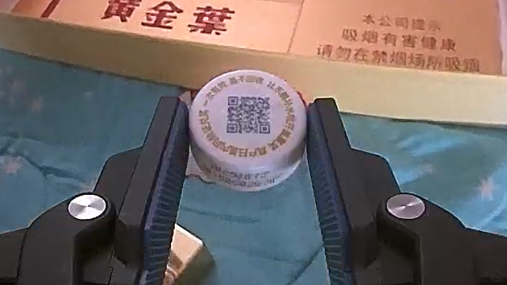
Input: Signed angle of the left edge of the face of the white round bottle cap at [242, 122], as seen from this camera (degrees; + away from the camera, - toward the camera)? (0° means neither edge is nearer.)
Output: 0
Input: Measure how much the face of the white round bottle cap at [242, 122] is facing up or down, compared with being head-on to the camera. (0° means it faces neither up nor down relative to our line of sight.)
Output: Up by 24°.
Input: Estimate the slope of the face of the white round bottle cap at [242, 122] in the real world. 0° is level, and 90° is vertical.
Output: 13°.
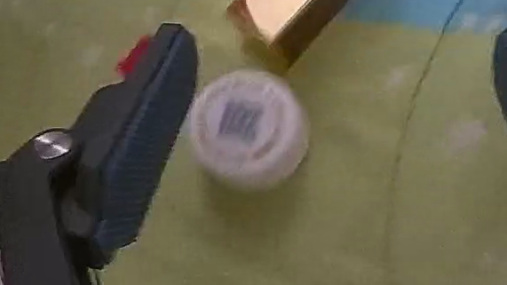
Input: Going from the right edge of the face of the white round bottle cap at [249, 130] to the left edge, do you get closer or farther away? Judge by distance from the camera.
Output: Farther away.
